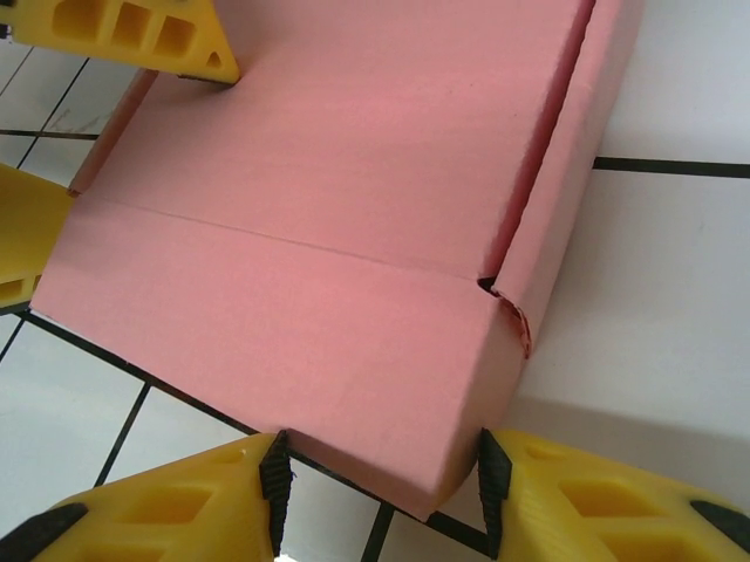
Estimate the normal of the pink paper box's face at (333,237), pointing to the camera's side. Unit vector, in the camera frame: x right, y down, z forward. x=-0.43, y=-0.34, z=-0.84
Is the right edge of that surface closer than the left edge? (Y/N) Y
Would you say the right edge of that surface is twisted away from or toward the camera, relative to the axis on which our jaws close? toward
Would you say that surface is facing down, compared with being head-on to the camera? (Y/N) N
